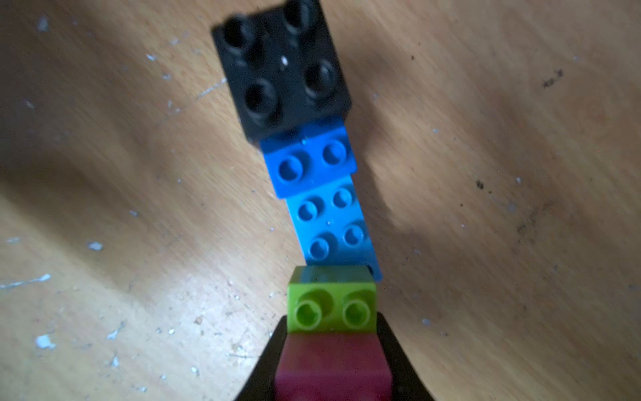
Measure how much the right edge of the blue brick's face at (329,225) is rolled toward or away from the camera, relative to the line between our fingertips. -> away by 4°
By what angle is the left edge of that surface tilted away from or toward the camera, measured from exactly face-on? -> toward by 6°
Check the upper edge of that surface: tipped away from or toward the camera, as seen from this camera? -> toward
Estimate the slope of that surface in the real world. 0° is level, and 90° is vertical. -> 3°
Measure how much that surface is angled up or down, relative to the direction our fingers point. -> up by 23°
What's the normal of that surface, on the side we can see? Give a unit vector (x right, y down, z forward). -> (0.06, 0.07, -1.00)
